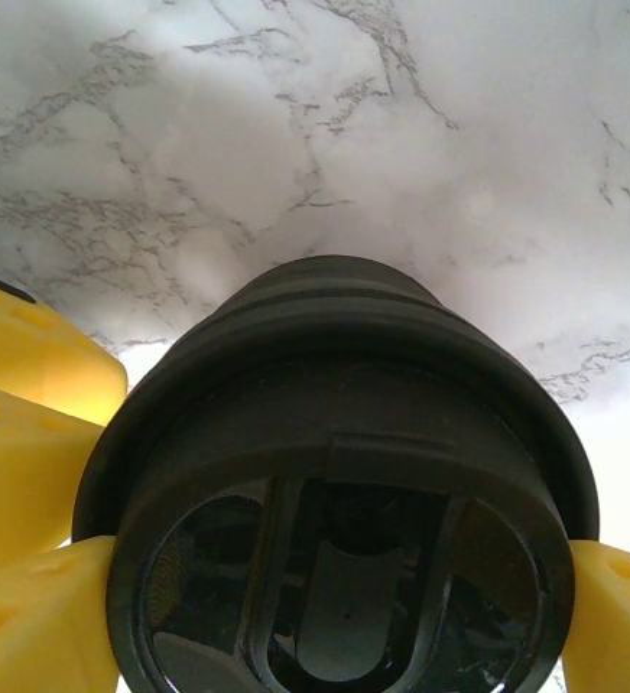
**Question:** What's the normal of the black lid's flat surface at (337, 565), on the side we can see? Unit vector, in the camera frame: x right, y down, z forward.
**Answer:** (-0.02, 0.35, -0.94)

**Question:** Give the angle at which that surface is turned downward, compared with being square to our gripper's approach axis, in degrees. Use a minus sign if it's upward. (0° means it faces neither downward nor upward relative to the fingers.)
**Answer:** -3

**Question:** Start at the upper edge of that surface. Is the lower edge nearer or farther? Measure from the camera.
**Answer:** Farther.

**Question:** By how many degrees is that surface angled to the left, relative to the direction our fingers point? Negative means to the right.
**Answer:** -2

